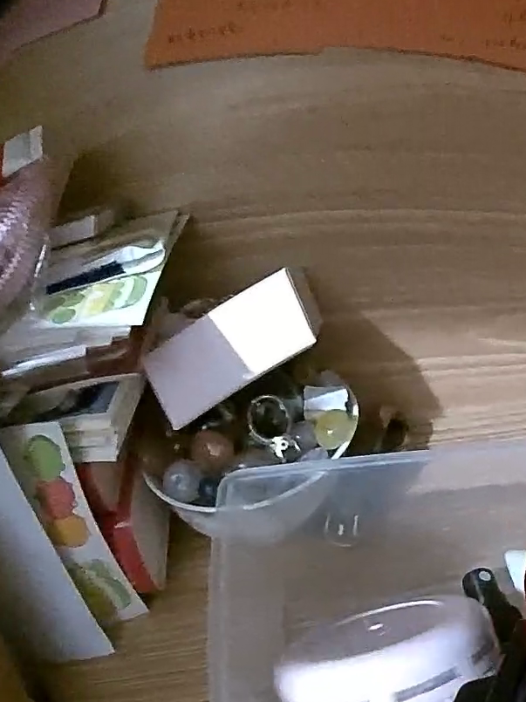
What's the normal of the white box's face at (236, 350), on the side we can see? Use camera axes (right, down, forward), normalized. [-0.12, 0.19, -0.97]
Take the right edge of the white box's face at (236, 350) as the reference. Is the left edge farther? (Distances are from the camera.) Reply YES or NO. YES
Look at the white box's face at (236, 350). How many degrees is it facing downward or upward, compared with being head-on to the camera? down by 11°
